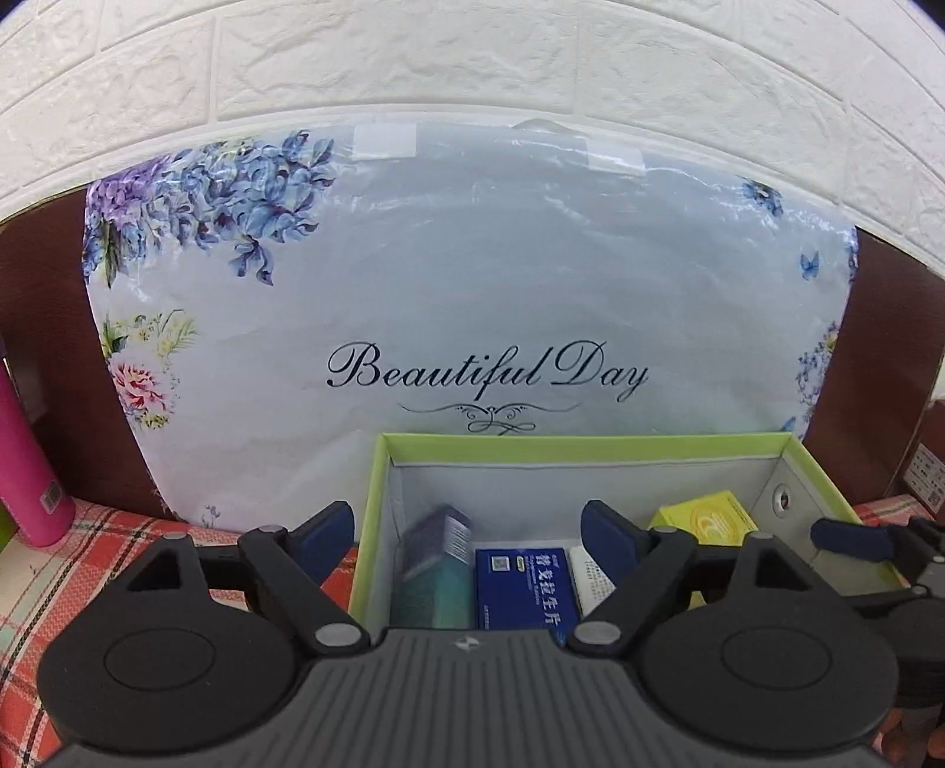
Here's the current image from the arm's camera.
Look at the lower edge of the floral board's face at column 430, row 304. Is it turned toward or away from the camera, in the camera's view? away
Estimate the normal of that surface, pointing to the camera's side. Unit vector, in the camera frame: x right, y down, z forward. [0.04, 0.46, -0.89]
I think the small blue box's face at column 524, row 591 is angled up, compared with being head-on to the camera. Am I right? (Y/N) Y
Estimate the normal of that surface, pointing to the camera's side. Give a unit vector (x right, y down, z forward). [0.03, -0.87, -0.49]
